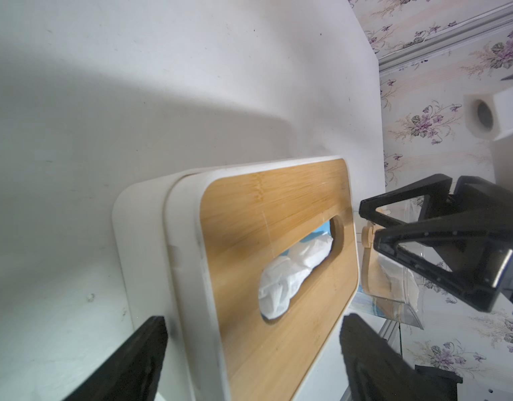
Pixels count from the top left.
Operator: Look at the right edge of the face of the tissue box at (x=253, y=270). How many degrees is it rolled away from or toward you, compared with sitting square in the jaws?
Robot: away from me by 51 degrees
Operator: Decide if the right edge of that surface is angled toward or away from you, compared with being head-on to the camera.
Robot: away from me
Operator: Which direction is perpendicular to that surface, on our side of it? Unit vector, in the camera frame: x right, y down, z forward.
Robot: x=0.78, y=-0.05, z=-0.62
